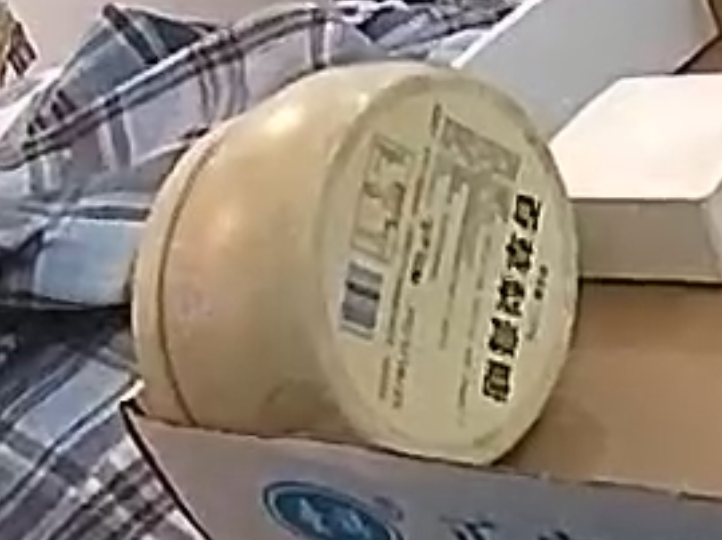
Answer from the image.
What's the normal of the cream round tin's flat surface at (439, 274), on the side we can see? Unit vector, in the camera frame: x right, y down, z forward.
x=0.66, y=-0.12, z=-0.74

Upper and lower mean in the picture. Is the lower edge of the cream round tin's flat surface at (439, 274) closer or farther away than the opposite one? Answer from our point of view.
closer

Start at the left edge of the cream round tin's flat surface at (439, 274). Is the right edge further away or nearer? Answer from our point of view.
further away

